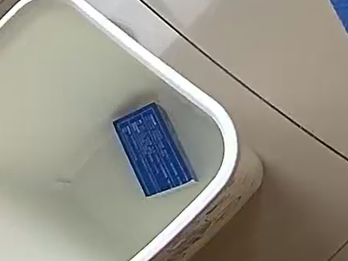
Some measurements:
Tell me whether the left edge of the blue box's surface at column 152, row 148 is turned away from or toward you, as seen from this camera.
Away.
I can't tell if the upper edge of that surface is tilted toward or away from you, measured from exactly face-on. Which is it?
Away.
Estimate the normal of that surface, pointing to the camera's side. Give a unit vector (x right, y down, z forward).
[-0.33, -0.18, -0.92]
